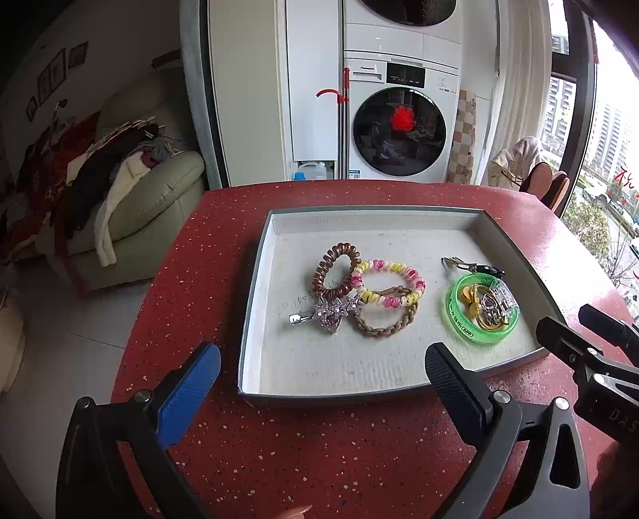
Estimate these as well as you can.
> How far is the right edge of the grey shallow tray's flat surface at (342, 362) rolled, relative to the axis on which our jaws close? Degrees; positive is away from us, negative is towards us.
-2
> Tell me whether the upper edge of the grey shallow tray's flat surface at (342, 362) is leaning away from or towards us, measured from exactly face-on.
Away
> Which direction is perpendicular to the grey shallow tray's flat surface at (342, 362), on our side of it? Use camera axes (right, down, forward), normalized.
[-0.03, -0.74, -0.67]
